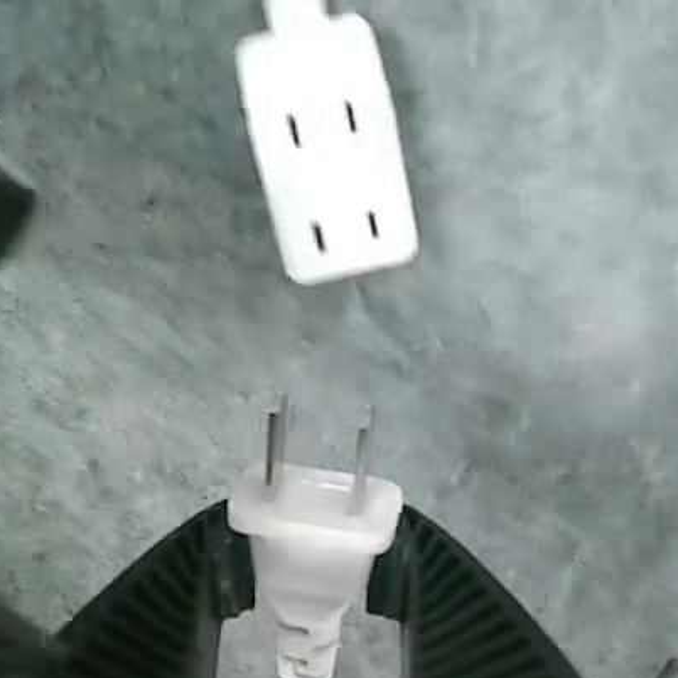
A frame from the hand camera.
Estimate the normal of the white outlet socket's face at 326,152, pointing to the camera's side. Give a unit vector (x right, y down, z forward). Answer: [-0.01, 0.23, -0.97]
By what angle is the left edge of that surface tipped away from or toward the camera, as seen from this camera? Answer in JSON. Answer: {"direction": "away", "degrees": 1}
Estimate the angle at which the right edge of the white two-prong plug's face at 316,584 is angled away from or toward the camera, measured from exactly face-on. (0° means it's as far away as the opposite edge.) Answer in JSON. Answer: {"direction": "toward", "degrees": 4}
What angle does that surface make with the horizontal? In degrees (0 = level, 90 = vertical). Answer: 3 deg.
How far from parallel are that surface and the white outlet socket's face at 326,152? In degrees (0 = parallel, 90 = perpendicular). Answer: 6 deg.
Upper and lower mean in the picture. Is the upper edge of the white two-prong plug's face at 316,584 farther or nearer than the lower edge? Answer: Nearer.
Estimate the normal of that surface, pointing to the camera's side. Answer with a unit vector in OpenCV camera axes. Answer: [-0.03, 0.33, -0.94]
